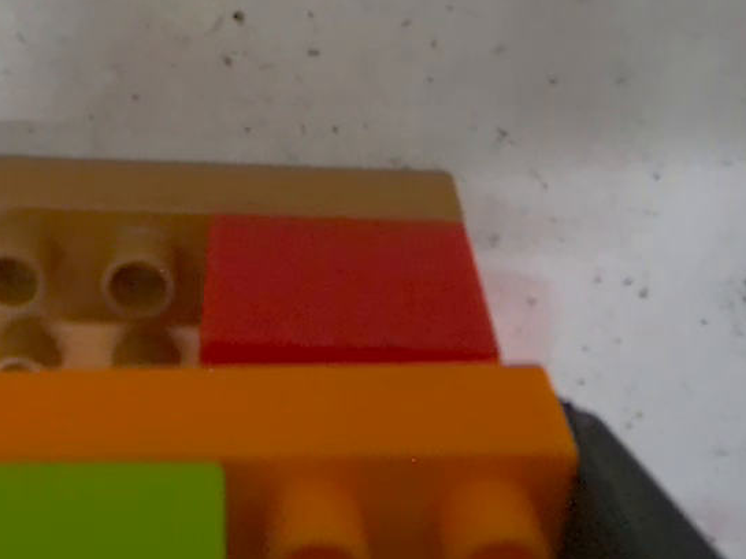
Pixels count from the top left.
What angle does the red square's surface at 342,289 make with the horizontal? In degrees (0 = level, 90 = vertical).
88°.

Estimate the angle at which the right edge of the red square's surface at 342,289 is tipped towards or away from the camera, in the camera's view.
Away by 5°.

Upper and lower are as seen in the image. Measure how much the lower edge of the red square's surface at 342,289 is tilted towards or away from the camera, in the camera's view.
Towards by 46°.

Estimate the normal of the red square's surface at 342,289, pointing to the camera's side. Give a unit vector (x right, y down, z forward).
(0.08, -0.72, -0.69)

